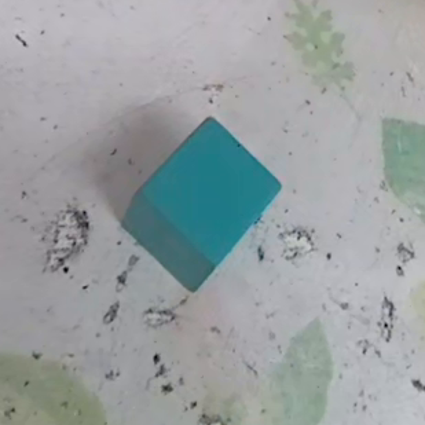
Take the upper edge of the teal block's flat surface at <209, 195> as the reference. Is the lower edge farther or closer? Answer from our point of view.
closer
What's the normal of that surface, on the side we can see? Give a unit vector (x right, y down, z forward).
x=0.21, y=-0.27, z=-0.94
